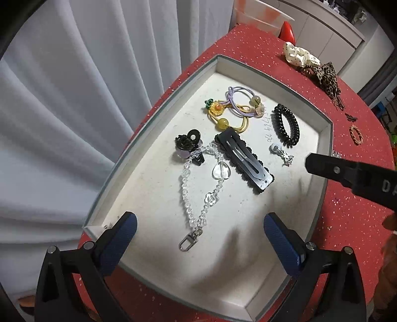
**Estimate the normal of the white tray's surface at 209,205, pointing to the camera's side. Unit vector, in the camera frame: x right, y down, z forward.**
[0.01, -0.32, -0.95]

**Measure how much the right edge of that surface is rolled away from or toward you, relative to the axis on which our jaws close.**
0 degrees.

